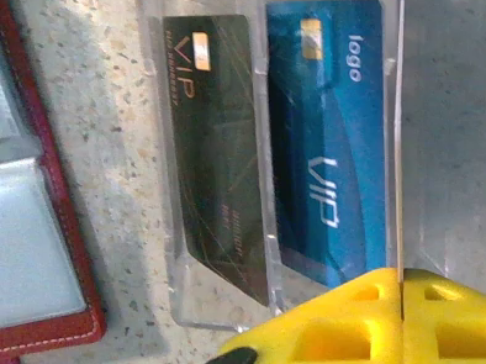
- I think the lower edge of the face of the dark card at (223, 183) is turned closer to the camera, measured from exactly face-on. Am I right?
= no
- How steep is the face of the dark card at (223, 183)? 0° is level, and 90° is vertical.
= 31 deg
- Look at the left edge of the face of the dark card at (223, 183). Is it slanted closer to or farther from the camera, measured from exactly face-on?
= farther
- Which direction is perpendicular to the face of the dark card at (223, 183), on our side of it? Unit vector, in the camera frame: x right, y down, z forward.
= (-0.72, 0.28, -0.63)
